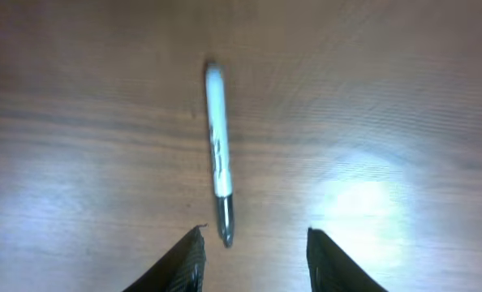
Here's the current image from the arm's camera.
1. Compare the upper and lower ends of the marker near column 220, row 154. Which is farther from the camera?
lower
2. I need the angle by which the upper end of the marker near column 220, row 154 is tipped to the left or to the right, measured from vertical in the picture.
left by 5°
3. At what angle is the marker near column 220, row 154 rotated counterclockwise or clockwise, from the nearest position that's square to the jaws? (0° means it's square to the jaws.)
CCW by 1°
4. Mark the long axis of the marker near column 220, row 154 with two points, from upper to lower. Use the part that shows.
column 213, row 63 and column 228, row 247
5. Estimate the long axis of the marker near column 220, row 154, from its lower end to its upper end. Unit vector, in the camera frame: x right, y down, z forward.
(-0.04, -0.92, -0.39)
